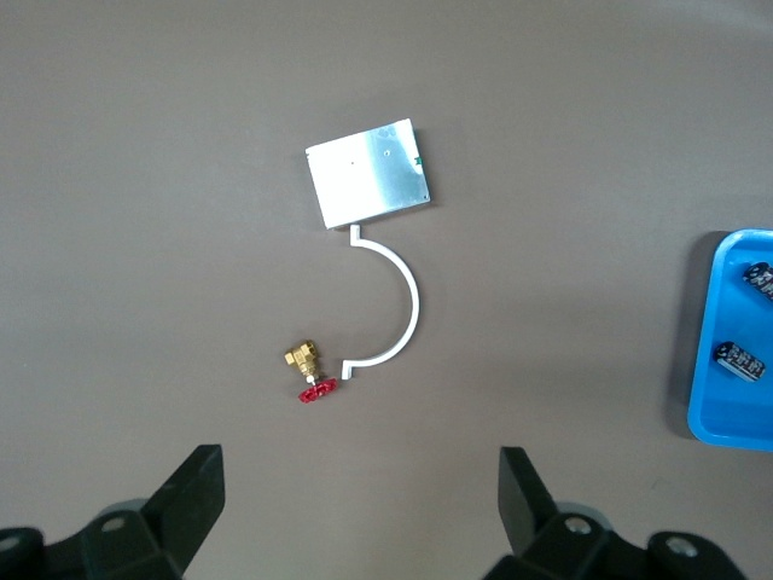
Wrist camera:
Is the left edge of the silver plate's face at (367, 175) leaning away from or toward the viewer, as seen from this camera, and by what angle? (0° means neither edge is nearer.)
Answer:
8 deg away.
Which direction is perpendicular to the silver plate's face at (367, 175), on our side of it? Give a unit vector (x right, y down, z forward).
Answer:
x=-0.09, y=0.14, z=-0.99
